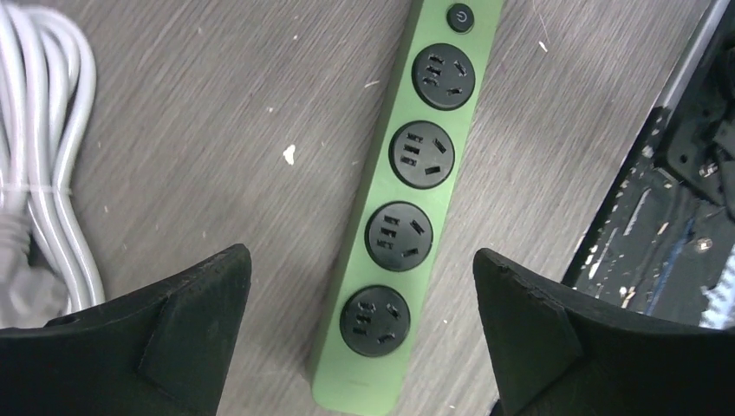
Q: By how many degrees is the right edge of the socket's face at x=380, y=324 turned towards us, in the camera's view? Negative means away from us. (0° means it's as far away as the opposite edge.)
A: -14
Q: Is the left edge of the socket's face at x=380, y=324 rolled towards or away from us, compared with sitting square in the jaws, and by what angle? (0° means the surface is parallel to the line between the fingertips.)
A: 12° towards us
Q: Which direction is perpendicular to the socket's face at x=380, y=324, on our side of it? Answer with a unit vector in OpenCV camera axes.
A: x=0.21, y=-0.04, z=-0.98
